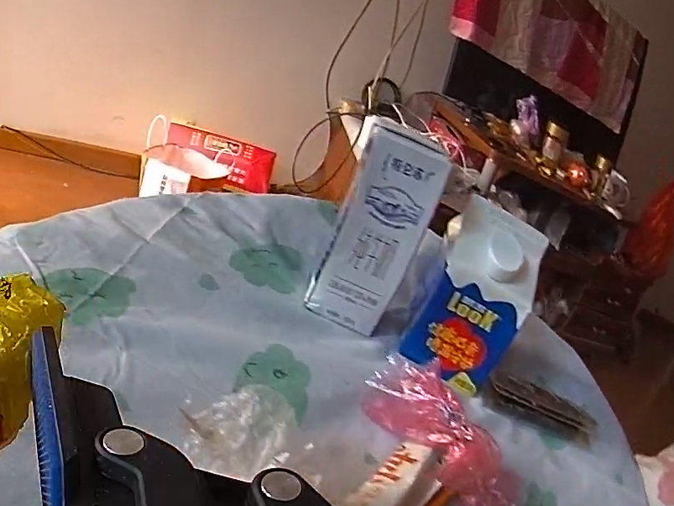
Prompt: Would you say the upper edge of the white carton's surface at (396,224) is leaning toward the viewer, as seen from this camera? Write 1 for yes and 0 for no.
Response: 1

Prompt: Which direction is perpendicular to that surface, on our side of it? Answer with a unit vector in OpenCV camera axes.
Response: [-0.06, 0.46, -0.89]

